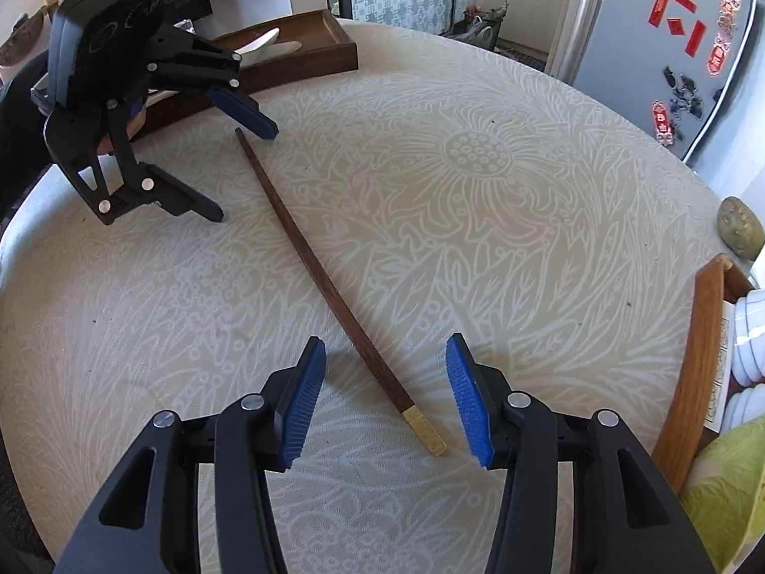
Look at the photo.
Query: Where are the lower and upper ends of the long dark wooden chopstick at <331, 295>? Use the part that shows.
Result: <441, 453> and <236, 128>
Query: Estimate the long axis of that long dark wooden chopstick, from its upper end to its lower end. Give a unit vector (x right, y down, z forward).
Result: (0.55, 0.76, -0.35)
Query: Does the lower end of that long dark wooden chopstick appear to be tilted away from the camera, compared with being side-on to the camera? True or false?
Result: false
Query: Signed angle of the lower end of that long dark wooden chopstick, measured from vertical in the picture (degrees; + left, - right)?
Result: -32
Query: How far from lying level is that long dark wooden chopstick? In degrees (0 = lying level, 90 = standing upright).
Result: 1 deg
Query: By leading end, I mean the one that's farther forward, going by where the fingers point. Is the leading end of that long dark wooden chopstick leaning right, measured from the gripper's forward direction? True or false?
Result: false
